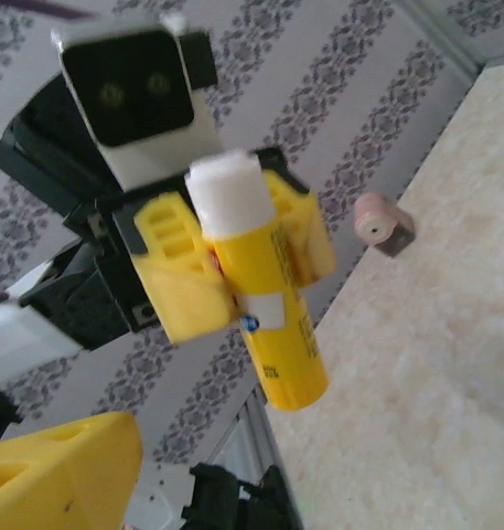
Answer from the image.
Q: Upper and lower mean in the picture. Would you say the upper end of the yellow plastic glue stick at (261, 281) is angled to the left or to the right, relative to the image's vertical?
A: to the left
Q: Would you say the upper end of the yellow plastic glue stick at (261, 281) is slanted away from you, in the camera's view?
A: no
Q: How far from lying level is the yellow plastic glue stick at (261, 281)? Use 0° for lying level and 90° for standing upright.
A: 50 deg
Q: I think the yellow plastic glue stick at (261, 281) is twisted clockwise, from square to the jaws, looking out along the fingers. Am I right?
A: no
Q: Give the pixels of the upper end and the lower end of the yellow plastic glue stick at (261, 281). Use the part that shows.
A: (218, 154) and (304, 406)
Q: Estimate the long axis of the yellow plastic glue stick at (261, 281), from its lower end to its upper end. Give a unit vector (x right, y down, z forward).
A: (-0.30, -0.90, -0.32)
